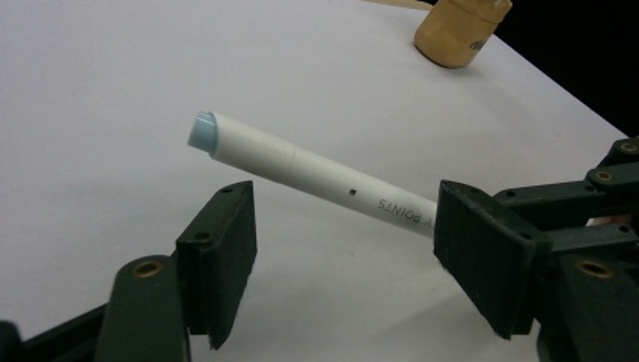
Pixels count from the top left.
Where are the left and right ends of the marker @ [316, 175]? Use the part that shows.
[191, 129] and [439, 220]
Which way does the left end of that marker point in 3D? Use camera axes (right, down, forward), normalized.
[-0.90, -0.33, -0.30]
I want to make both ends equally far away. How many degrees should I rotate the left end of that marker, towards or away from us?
turn it away from us by 19°
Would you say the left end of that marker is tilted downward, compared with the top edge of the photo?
no
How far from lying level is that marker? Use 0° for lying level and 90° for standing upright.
7°
